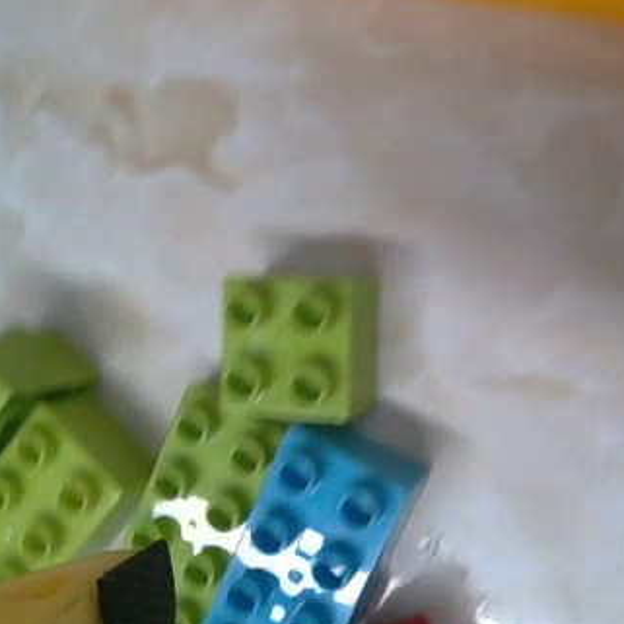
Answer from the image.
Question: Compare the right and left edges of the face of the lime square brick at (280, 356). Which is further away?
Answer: the left edge

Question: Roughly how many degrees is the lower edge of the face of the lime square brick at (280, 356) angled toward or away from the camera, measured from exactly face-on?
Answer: away from the camera by 6°

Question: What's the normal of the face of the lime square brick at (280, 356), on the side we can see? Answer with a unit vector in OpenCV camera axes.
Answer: x=-0.37, y=0.03, z=-0.93

